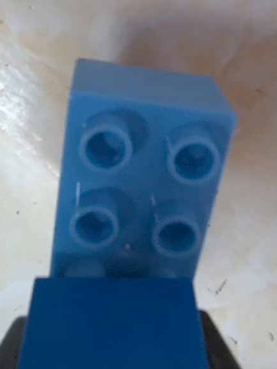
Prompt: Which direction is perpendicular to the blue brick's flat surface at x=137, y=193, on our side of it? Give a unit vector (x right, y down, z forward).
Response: x=0.06, y=0.47, z=-0.88

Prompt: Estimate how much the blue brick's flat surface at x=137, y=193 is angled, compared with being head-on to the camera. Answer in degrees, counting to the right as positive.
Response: 4

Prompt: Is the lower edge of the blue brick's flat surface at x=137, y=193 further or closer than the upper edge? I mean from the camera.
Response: further

